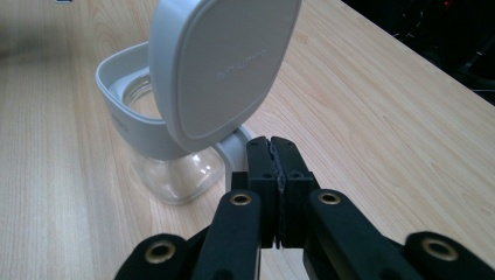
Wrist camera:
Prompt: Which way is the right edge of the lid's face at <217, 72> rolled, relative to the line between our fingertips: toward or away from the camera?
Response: Away from the camera.

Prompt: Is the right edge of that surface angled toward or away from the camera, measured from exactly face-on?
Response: Away from the camera.

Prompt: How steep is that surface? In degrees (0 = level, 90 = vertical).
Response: 89°.

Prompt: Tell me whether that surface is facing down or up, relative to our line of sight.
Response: Down.

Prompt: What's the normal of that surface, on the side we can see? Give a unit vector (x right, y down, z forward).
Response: (0.73, 0.58, -0.37)

